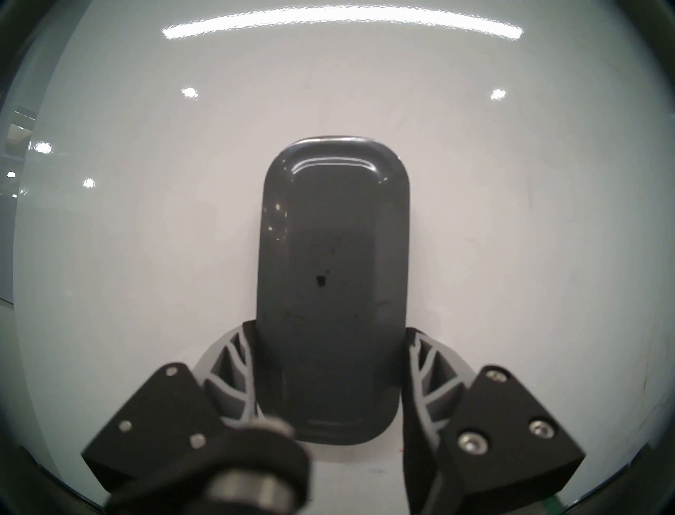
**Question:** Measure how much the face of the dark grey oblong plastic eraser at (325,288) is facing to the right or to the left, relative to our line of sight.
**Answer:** 7 degrees left

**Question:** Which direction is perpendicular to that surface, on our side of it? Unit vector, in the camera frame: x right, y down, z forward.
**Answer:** [-0.08, 0.05, -1.00]

